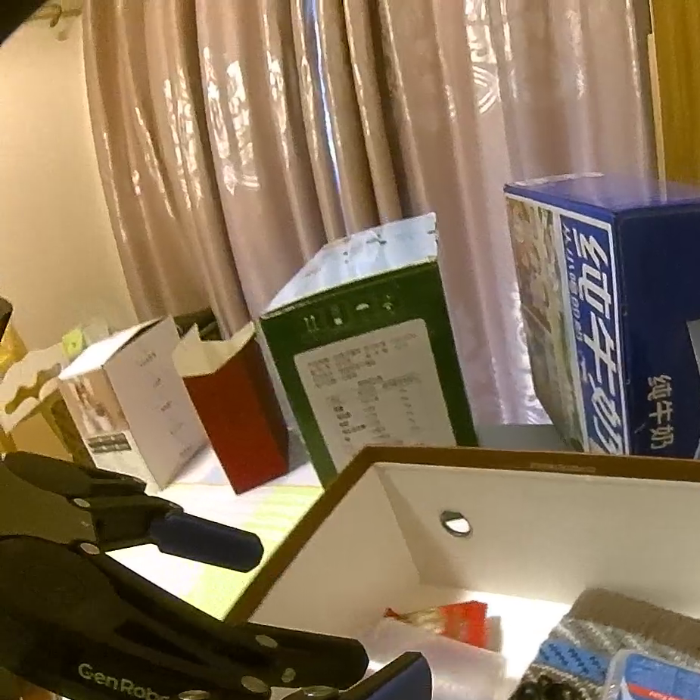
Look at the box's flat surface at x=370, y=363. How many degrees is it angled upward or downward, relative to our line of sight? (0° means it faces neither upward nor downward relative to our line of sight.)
Downward by 21 deg.
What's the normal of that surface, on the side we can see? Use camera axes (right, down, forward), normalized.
[-0.12, 0.34, -0.93]
